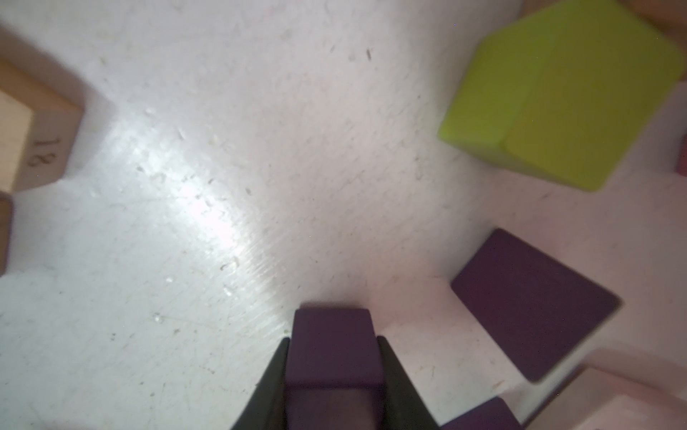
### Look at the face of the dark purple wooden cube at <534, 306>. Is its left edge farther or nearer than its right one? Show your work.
Normal (right, down, forward): x=-0.80, y=-0.38, z=-0.46
Result: farther

